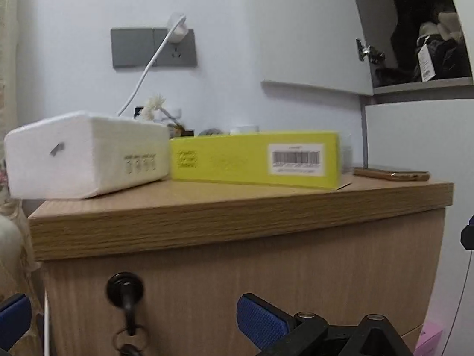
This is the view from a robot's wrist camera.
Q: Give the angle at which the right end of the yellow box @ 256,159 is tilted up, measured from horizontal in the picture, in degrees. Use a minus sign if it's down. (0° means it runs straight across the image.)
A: 1
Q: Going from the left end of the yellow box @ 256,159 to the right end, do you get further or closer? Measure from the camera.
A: Closer.
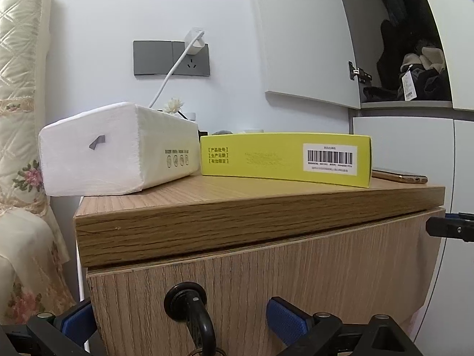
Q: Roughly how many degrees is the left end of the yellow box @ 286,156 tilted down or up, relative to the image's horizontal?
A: Up by 3°.
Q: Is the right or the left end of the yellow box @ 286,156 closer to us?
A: Right.
